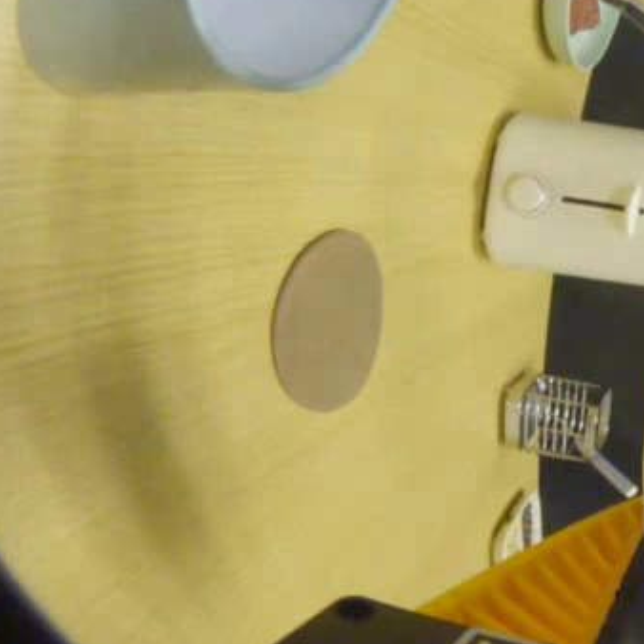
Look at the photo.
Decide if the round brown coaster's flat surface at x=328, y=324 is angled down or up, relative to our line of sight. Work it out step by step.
Normal (right, down, forward): (0.80, 0.17, -0.57)
Result: down
